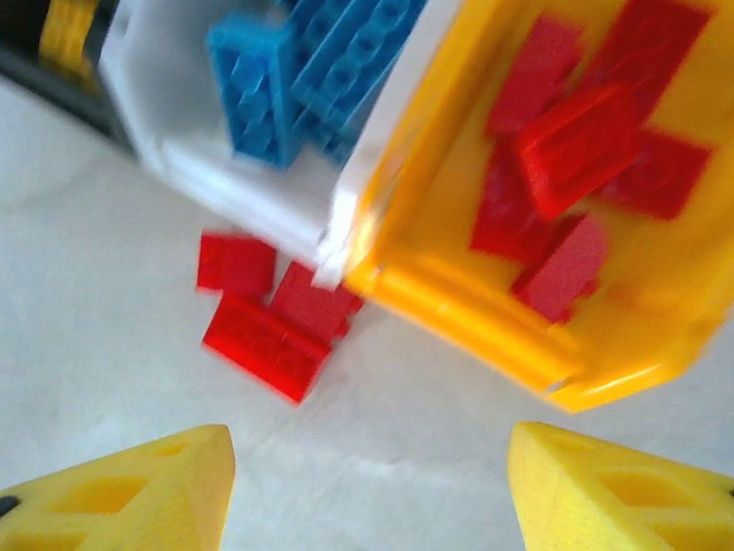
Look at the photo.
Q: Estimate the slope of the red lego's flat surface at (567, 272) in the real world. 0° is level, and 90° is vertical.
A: 6 degrees
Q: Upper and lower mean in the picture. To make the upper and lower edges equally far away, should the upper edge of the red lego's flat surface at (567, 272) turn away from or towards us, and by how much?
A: Turn it 5 degrees away from us
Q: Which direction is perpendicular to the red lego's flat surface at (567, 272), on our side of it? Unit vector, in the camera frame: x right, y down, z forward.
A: x=-0.11, y=0.08, z=-0.99
